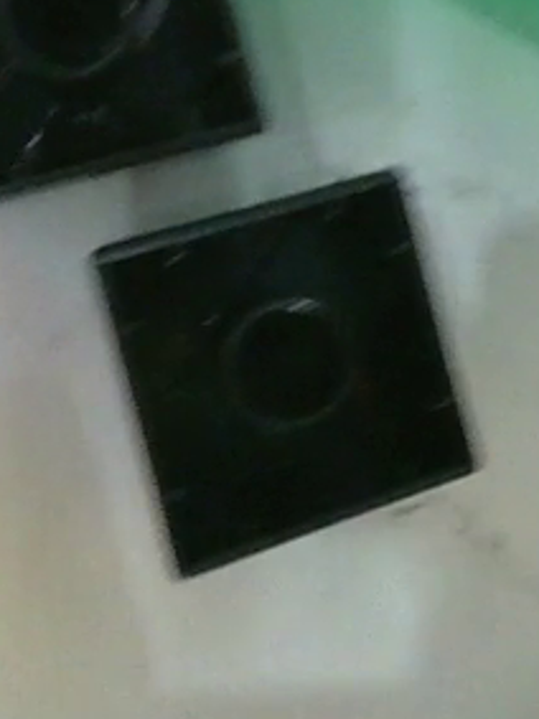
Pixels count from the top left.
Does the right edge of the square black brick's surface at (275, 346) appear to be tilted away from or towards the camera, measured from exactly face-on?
Away
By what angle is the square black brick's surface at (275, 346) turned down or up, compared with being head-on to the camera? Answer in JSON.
{"direction": "down", "degrees": 7}
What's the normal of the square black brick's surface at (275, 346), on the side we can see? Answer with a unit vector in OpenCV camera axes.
(0.13, 0.13, -0.98)
